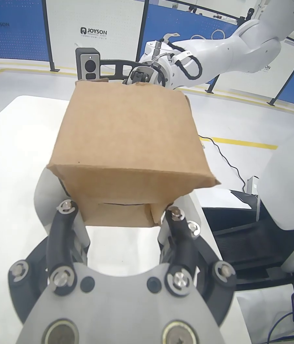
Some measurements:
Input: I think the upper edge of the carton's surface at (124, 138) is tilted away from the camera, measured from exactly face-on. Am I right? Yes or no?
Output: yes
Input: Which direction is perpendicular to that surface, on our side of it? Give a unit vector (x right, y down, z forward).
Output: [0.22, -0.52, -0.82]
